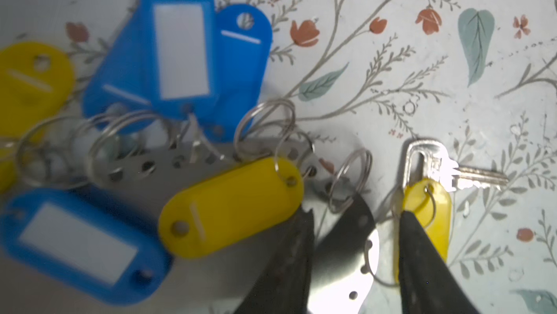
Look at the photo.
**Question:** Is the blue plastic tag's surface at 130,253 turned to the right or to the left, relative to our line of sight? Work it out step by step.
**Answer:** Normal (right, down, forward): x=-0.11, y=0.31, z=-0.95
Result: Left.

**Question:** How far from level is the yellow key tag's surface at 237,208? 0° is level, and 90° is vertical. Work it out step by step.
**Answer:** Normal (right, down, forward): x=-0.06, y=0.23, z=-0.97
Up: x=-0.05, y=0.23, z=-0.97
Result: 0 deg.

